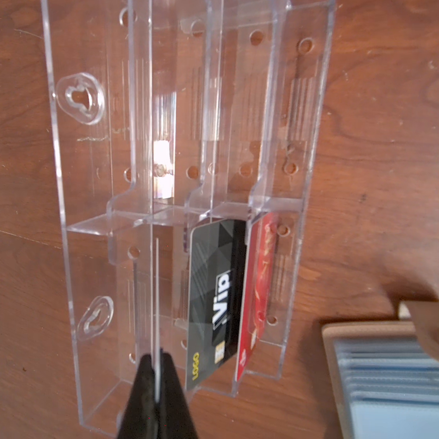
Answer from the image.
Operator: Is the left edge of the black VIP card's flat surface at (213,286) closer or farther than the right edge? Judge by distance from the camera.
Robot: closer
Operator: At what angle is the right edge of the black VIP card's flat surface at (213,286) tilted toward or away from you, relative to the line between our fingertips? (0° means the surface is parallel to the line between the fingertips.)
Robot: away from me by 31 degrees
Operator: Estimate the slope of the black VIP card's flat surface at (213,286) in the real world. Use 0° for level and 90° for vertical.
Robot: 55 degrees
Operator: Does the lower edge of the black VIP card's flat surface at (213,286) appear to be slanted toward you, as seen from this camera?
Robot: no
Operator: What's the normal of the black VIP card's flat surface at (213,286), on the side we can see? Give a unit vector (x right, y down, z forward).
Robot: (0.70, 0.17, -0.70)
